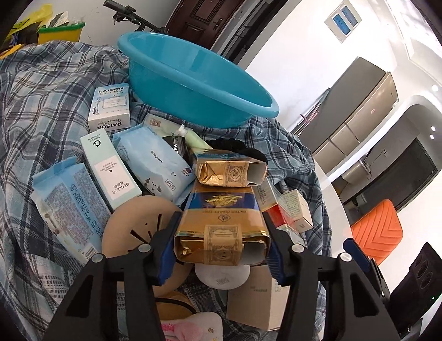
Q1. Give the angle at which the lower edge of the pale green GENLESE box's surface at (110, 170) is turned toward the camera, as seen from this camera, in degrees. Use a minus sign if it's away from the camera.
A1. 31

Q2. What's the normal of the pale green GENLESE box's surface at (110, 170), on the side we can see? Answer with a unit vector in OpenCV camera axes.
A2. [0.46, -0.52, -0.72]

